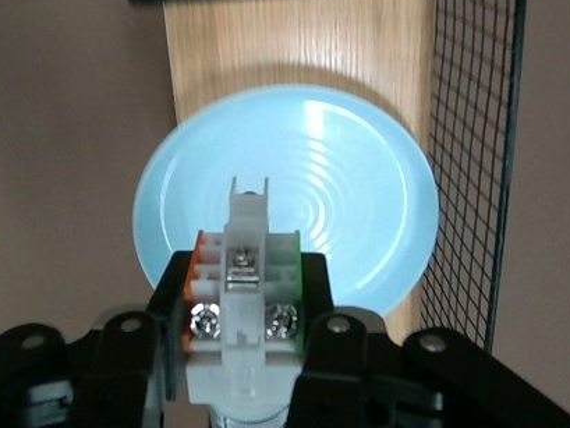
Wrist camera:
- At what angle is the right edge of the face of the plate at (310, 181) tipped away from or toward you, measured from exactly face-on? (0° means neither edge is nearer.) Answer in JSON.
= {"direction": "away", "degrees": 6}
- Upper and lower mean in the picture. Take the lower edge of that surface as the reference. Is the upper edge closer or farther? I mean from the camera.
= Closer.
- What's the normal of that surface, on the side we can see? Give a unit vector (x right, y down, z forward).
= x=0.06, y=0.56, z=-0.83
